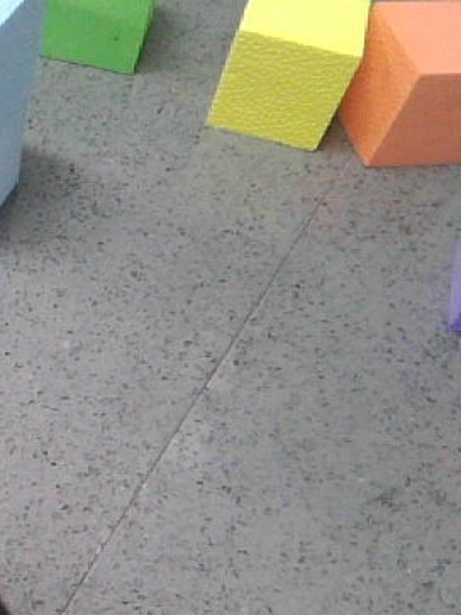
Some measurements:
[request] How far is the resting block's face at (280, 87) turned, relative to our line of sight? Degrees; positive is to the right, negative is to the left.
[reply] -8
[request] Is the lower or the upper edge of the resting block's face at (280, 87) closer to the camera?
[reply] Upper.
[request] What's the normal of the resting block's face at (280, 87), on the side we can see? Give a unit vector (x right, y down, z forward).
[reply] (-0.17, 0.72, -0.67)
